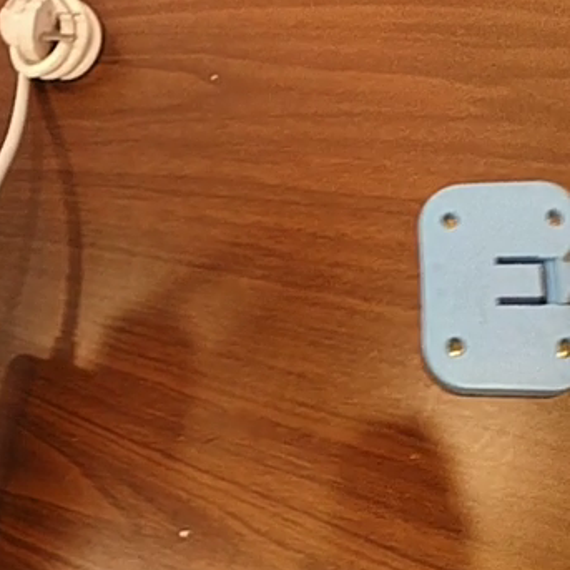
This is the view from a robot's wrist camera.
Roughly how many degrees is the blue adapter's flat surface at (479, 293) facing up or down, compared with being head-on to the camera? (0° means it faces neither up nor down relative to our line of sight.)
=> 16° up.
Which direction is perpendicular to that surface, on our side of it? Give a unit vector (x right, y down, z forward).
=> [-0.27, -0.29, -0.92]
